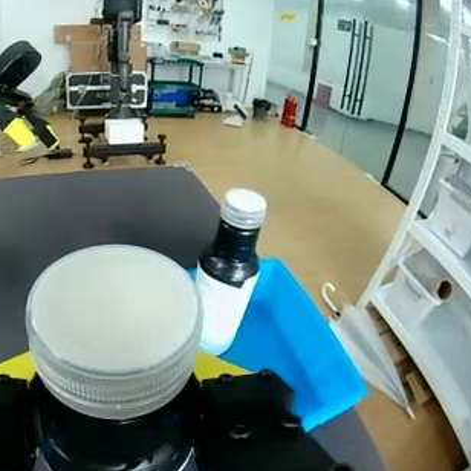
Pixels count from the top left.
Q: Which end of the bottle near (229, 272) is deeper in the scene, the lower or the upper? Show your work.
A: Ends: lower (213, 354); upper (241, 188)
Axis, upper to lower (right, down, forward): [-0.13, 0.88, 0.45]
Result: The lower end.
